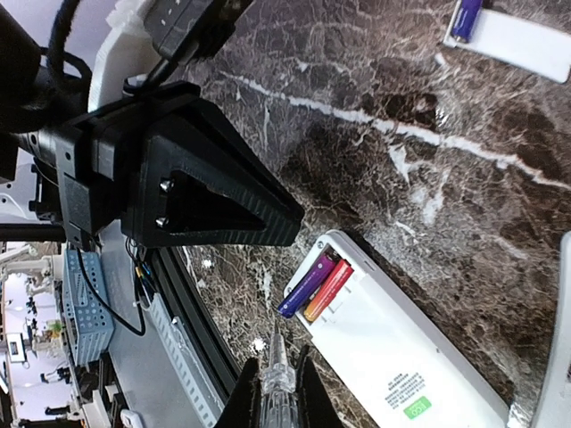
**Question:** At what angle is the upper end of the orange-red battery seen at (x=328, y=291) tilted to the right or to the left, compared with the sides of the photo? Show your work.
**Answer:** Ends: upper (x=349, y=263); lower (x=307, y=320)
Result: 36 degrees to the right.

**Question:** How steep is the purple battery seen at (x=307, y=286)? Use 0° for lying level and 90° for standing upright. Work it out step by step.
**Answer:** Ends: lower (x=282, y=314); upper (x=331, y=257)
Axis, upper to lower (right, down, forward): [-0.55, 0.78, 0.31]
Up: [-0.69, -0.02, -0.72]
Result: 9 degrees.

